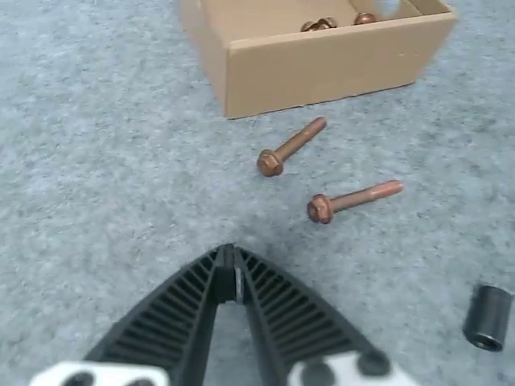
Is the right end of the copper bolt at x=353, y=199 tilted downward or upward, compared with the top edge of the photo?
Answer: upward
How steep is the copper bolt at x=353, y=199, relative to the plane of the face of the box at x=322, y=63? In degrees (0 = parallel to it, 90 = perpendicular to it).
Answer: 4 deg
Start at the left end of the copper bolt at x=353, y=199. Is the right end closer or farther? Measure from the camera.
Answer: farther
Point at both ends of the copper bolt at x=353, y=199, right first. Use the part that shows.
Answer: x=403, y=185 and x=307, y=212
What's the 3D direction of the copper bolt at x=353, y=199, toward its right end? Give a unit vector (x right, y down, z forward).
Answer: x=0.89, y=-0.22, z=0.40
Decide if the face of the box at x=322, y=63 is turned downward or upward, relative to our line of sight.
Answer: downward
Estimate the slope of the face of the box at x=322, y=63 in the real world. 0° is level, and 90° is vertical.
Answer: 90 deg
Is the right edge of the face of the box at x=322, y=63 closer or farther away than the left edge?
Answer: farther away
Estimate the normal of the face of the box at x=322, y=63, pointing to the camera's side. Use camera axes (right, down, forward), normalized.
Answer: x=0.33, y=0.81, z=-0.49
